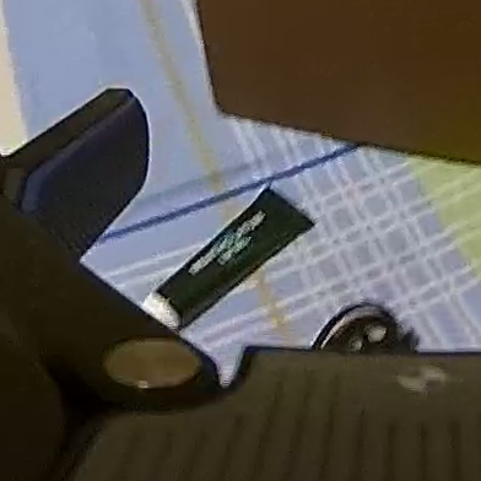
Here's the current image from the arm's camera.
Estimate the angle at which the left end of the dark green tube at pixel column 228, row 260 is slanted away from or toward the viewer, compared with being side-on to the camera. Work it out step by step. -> Ends: left column 161, row 319; right column 294, row 200
Axis, right to left (right, down, forward): [-0.71, 0.65, -0.27]
Result: Toward by 14°
